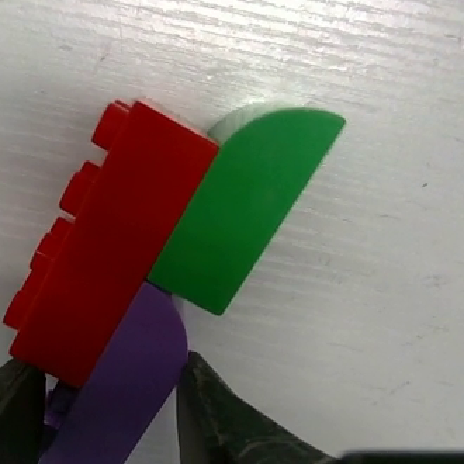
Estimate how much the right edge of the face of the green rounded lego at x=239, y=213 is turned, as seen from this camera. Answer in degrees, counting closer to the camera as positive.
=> -16
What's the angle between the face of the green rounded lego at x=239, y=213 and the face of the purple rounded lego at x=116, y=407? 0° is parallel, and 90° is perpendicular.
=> 3 deg
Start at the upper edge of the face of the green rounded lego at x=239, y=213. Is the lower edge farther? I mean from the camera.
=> yes
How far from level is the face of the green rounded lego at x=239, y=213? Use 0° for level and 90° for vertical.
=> 8 deg
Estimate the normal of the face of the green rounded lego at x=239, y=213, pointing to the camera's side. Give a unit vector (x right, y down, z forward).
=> [0.26, 0.25, -0.93]
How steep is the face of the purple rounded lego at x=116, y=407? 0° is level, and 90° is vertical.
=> 6 deg
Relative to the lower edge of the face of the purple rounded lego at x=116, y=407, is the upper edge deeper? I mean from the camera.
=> no
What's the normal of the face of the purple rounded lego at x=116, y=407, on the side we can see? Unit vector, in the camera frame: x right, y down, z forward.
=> [0.21, 0.29, -0.93]
